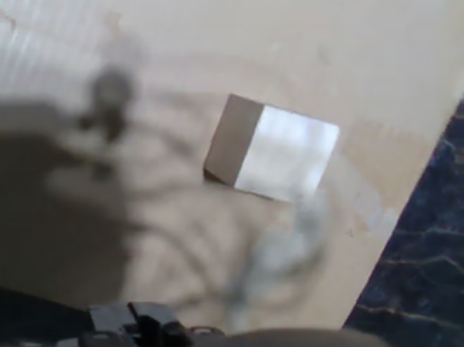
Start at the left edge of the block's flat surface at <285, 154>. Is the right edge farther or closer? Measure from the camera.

farther

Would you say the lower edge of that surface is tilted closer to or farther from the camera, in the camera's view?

farther from the camera

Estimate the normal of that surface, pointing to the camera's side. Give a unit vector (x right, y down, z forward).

[0.38, 0.25, -0.89]

